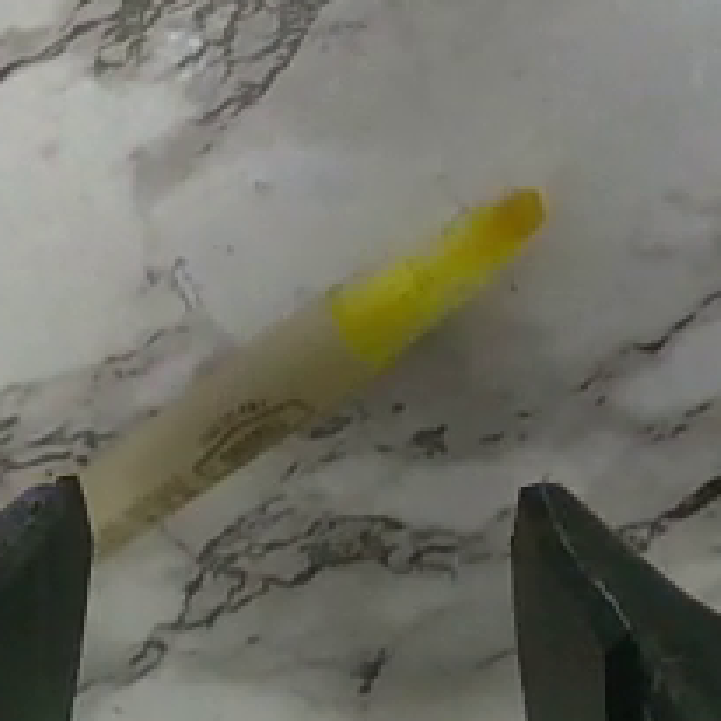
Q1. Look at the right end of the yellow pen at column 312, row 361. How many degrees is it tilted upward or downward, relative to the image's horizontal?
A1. 35° up

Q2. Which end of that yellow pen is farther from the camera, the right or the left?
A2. left

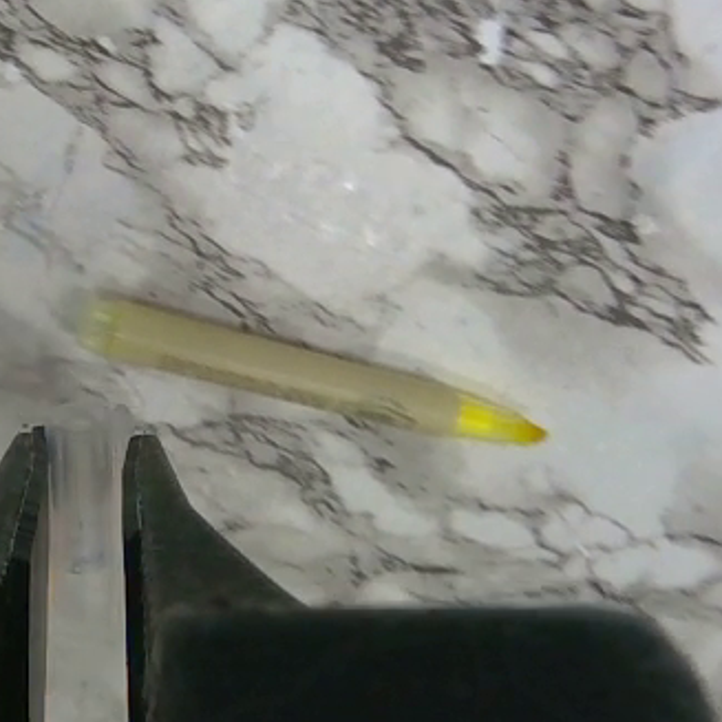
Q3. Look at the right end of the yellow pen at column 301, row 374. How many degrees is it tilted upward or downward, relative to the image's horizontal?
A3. 14° down

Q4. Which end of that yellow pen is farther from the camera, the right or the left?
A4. right

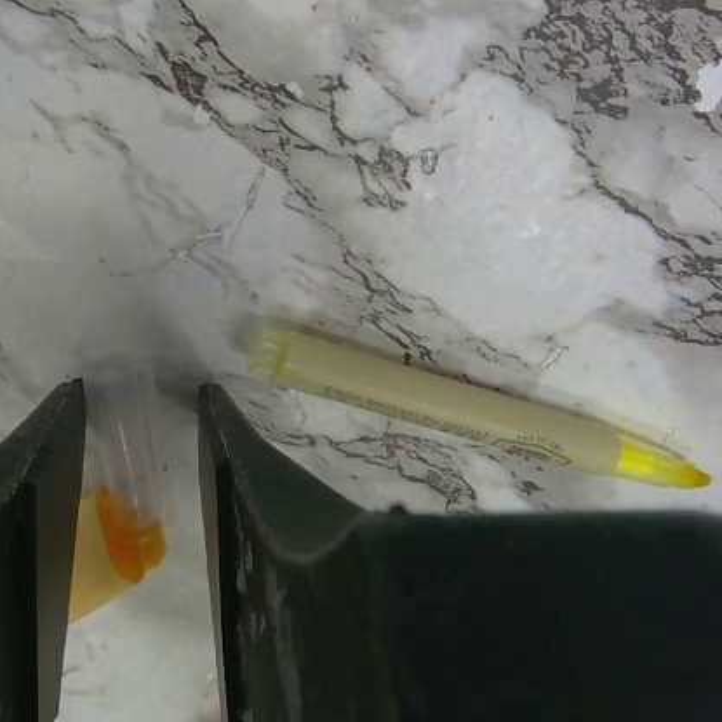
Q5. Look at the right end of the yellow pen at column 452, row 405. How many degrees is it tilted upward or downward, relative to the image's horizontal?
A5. 17° down

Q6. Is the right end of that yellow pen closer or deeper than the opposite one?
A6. deeper

